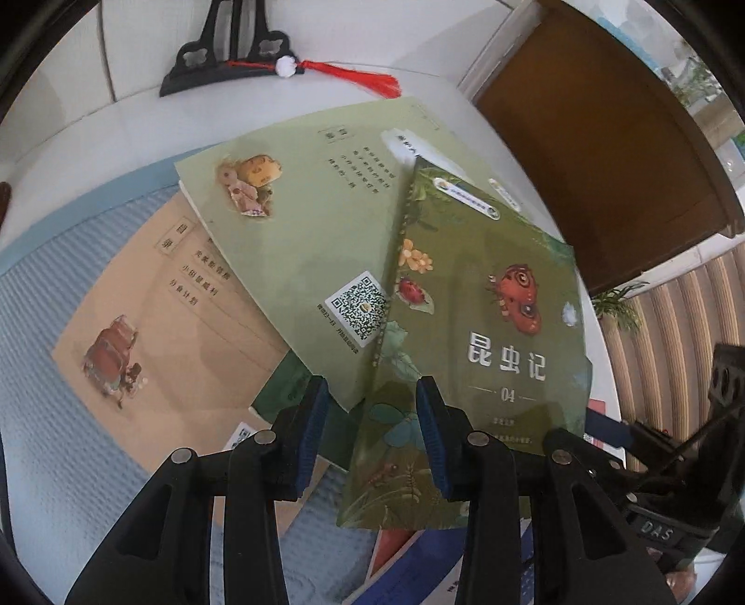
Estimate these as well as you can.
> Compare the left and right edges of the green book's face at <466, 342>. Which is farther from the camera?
Right
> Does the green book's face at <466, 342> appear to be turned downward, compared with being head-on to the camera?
Nope
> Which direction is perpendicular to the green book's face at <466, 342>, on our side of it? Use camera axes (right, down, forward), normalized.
[0.31, -0.35, -0.88]
